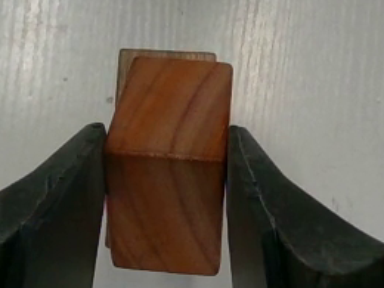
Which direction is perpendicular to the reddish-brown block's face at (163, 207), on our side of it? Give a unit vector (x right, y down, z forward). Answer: [-0.08, 0.63, -0.77]
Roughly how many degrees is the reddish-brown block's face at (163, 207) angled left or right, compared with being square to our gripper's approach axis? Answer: 5 degrees left
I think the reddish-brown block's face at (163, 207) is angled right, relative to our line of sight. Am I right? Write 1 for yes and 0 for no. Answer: 0
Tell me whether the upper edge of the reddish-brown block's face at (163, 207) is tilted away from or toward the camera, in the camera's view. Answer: toward
